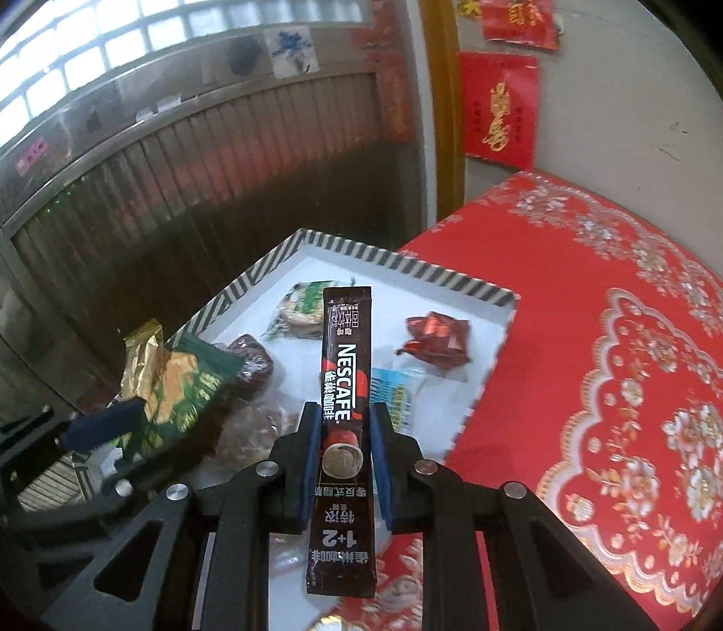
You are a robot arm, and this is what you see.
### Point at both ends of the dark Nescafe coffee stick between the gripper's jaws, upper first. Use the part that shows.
(347, 286) and (341, 598)

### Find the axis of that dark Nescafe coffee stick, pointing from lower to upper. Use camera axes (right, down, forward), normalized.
[-0.02, -0.73, 0.68]

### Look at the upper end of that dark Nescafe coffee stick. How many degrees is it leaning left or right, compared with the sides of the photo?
1° right.

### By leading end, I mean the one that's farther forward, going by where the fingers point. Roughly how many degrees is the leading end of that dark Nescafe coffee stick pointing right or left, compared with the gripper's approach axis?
2° right.

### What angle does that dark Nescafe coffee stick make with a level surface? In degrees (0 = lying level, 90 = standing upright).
0°.

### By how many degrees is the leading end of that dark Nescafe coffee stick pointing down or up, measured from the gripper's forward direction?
36° up.

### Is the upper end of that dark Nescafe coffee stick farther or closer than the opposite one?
Farther.

